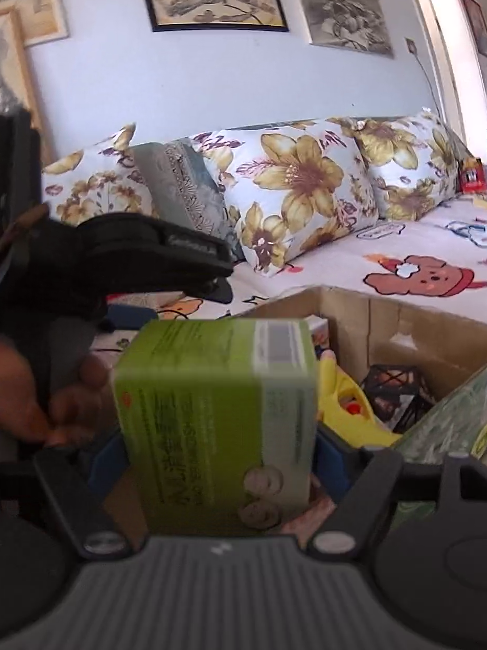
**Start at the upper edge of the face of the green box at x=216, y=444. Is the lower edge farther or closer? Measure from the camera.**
farther

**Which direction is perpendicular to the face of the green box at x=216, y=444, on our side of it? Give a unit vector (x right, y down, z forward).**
x=-0.03, y=0.30, z=-0.95

